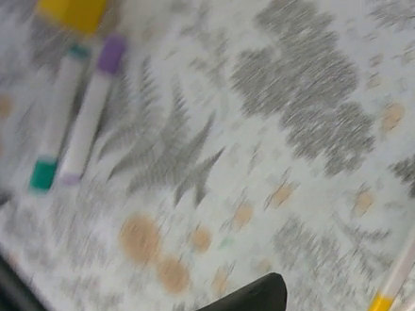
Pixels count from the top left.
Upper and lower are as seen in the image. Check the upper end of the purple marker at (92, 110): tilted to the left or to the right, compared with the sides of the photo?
right

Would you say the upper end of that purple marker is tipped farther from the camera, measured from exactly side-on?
no

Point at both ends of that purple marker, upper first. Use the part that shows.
(118, 35) and (66, 184)

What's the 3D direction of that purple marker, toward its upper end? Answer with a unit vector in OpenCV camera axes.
(0.36, -0.92, -0.17)

